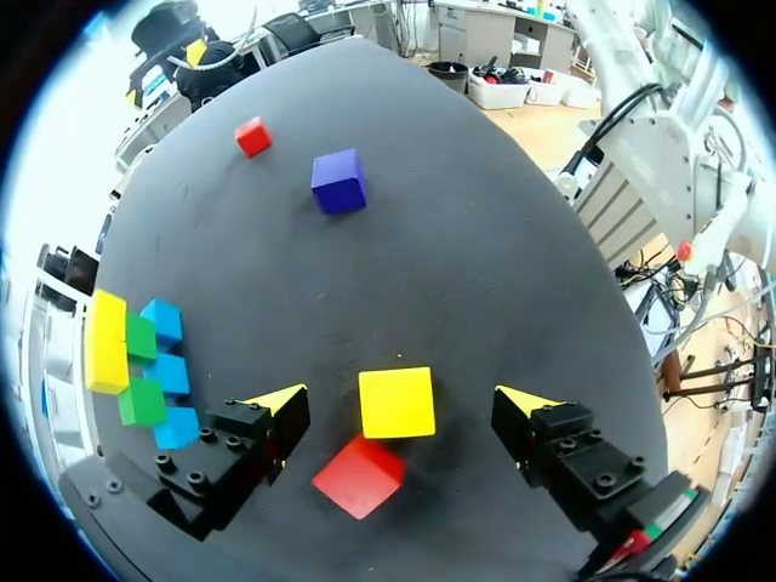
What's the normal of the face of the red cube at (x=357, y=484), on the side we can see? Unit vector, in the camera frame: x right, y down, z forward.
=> [-0.13, -0.34, -0.93]
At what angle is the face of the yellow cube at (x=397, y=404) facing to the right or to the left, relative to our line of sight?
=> left by 5 degrees
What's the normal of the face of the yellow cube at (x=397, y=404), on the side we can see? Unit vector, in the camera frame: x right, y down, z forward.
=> [-0.12, -0.32, -0.94]
